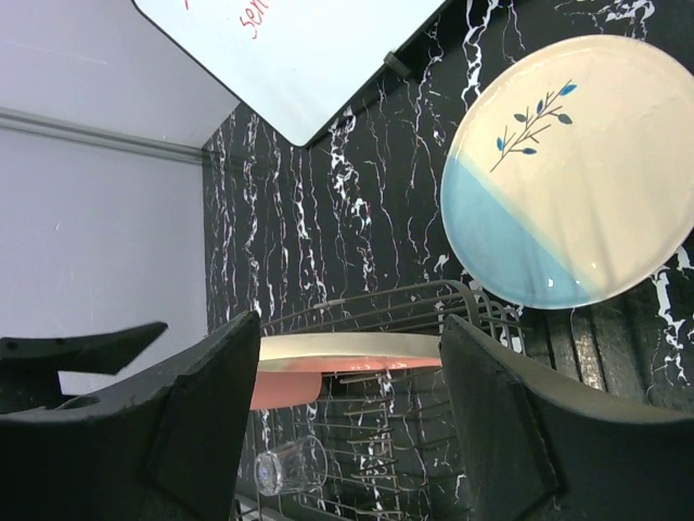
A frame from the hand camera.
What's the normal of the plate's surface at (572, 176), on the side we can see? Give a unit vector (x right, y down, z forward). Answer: [-0.76, -0.04, -0.65]
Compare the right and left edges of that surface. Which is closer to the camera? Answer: the right edge
